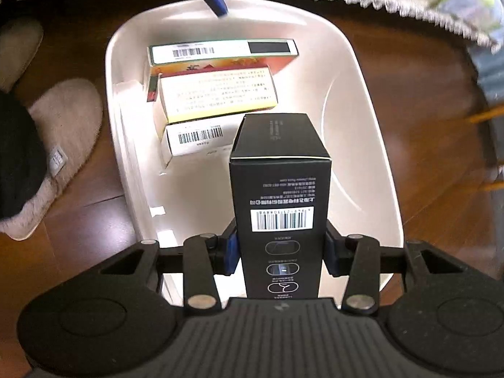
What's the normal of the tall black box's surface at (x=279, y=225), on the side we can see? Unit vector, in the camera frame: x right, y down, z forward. x=-0.04, y=0.44, z=-0.90
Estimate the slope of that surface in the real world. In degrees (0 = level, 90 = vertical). 39°
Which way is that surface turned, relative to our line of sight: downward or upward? Down
